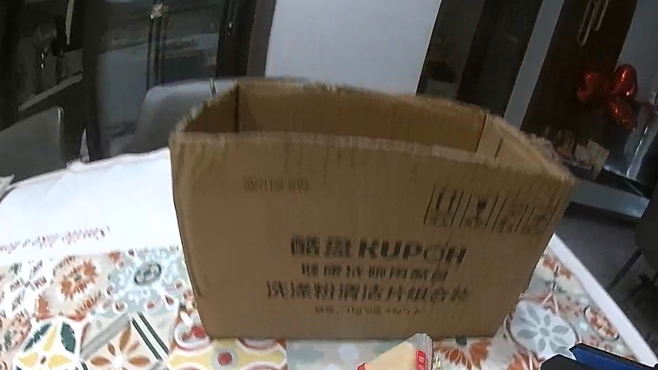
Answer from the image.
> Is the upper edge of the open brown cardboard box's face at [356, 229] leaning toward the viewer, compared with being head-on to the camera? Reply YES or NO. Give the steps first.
Normal (right, down, forward): x=0.00, y=0.47, z=-0.88
Result: YES
